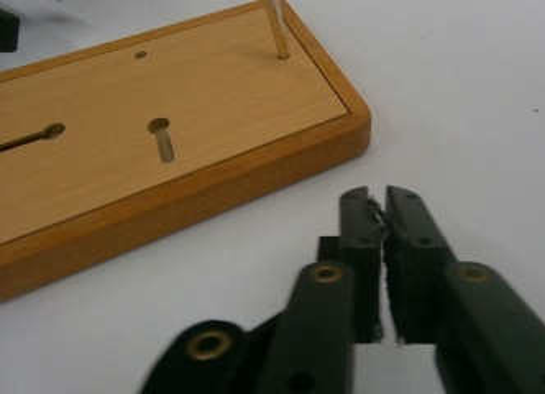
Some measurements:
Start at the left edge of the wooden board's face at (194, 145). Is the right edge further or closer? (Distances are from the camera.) Closer
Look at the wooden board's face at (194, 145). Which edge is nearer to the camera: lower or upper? Lower
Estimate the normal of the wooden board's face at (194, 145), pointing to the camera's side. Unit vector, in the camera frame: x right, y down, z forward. [-0.19, -0.54, -0.82]
